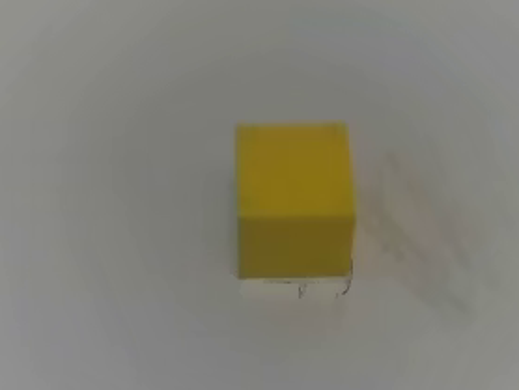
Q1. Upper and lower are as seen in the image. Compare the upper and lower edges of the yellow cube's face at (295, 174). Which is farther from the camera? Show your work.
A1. Normal (right, down, forward): x=0.00, y=-0.56, z=-0.83
Result: upper

